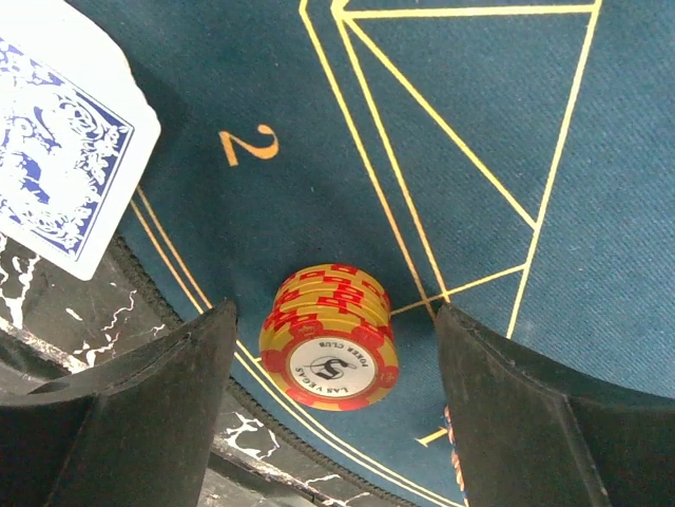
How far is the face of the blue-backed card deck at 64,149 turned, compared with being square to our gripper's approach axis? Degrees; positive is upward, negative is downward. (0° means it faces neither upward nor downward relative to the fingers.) 16
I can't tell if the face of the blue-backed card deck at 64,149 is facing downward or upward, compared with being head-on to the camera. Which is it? down
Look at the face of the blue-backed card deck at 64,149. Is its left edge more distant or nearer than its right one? more distant
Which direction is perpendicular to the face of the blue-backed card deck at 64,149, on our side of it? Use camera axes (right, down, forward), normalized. x=-0.14, y=0.54, z=-0.83
